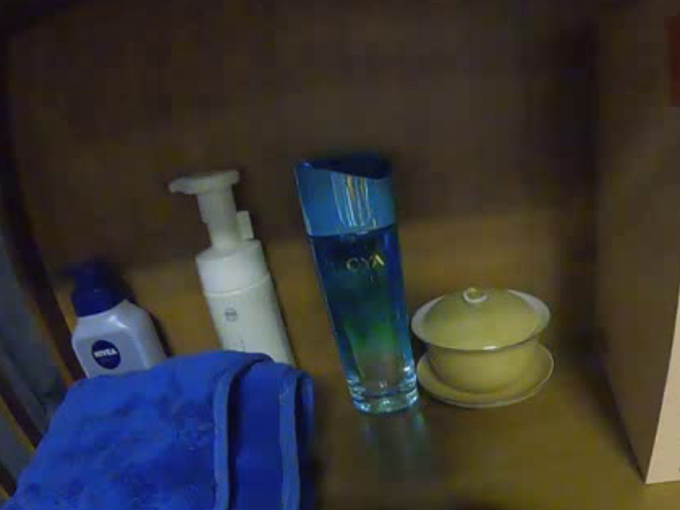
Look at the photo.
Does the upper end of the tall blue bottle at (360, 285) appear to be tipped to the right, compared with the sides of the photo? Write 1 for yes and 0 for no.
0
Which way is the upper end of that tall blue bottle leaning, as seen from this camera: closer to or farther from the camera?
Closer.
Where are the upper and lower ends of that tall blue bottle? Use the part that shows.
(336, 156) and (391, 414)
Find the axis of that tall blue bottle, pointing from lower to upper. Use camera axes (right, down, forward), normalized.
[-0.18, -0.92, -0.36]
